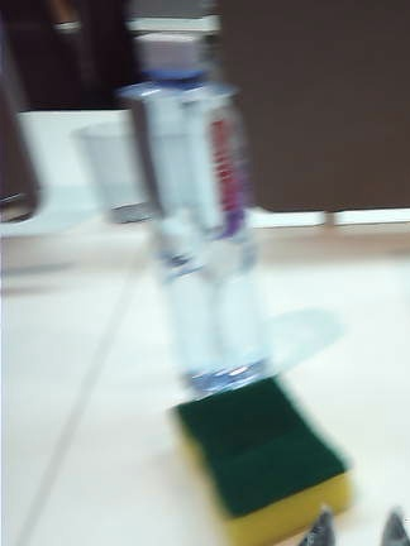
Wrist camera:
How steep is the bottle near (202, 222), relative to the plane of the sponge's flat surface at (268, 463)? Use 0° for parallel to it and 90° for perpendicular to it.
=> 88 degrees.
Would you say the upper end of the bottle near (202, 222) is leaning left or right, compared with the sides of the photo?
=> Left.
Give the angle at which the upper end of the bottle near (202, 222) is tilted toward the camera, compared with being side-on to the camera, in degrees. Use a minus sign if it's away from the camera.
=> 24
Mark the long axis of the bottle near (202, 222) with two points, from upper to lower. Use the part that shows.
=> (172, 34) and (229, 390)
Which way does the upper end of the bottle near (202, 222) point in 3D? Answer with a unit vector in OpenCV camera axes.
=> [-0.13, -0.89, -0.44]
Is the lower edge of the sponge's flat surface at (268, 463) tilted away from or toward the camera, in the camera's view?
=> Toward.
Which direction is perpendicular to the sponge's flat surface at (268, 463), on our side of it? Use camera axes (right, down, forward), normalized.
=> [-0.11, -0.90, -0.41]
